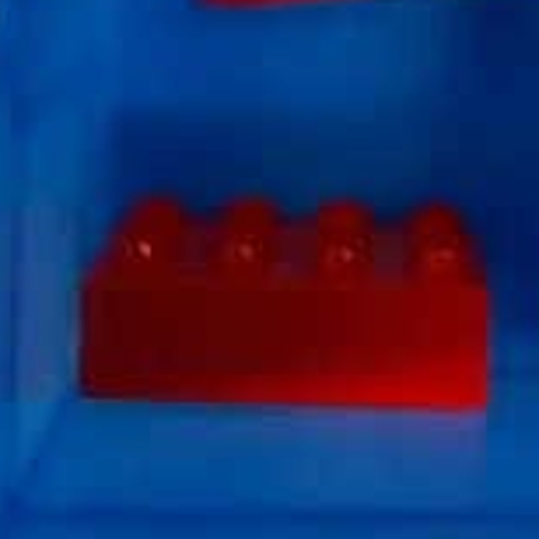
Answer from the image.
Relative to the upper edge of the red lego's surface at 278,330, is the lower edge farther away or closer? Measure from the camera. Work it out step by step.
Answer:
Normal (right, down, forward): [-0.11, 0.26, -0.96]
Result: Farther away
